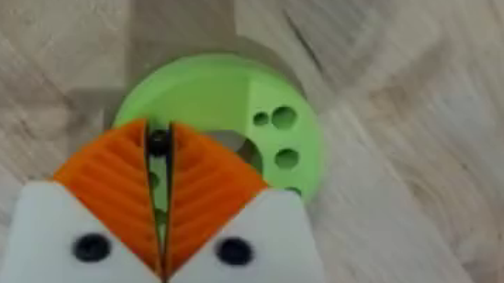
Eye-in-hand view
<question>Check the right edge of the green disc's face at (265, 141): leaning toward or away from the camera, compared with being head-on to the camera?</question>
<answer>away from the camera</answer>
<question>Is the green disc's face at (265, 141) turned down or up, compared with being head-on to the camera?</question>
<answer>down</answer>
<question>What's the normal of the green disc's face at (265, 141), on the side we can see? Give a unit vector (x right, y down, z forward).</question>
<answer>(0.19, 0.48, -0.86)</answer>
